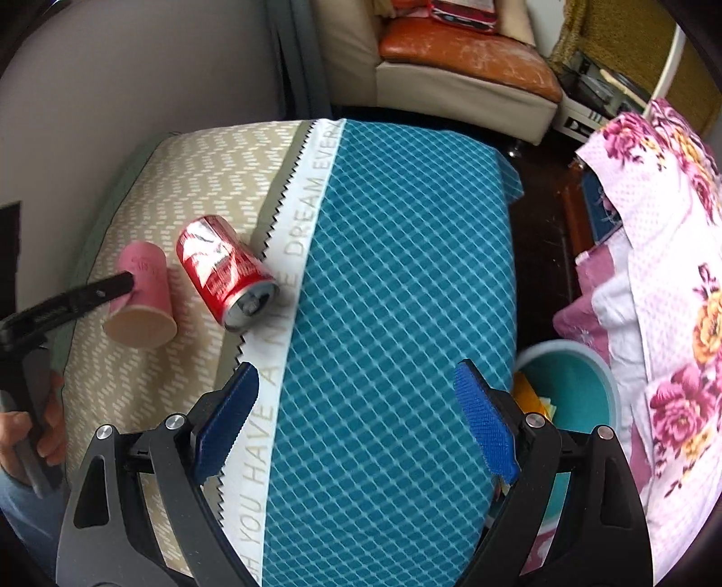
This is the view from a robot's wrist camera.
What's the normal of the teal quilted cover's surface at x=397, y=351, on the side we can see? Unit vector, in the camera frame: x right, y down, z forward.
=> x=-0.04, y=-0.35, z=-0.94
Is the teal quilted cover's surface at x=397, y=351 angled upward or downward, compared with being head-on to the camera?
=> Up
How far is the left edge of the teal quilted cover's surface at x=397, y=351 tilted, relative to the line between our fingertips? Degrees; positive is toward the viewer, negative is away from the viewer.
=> -4
